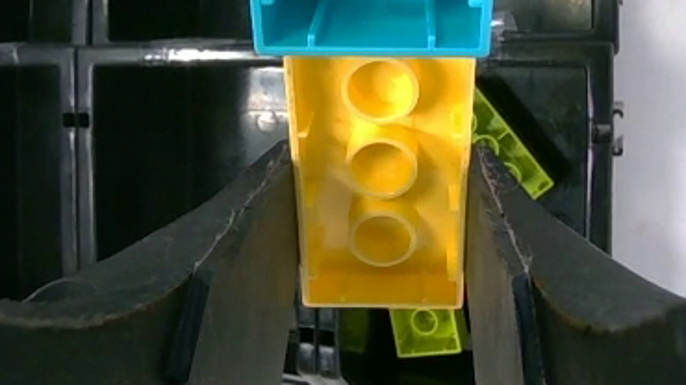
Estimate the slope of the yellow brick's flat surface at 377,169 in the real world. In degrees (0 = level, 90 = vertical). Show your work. Normal (right, down, forward): (-0.05, 0.50, -0.86)
Up: (-0.36, 0.13, -0.92)
Result: 28°
